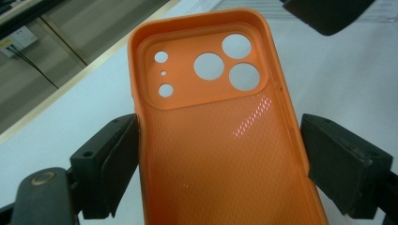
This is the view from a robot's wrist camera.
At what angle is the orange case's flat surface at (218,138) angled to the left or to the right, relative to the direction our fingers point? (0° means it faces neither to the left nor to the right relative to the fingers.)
left by 2 deg
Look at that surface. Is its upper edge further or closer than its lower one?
further
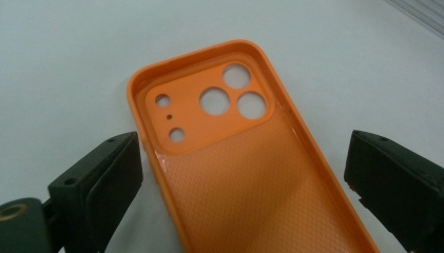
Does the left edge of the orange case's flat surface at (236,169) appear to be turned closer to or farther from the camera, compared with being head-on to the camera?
closer
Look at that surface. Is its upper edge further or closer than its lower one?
further
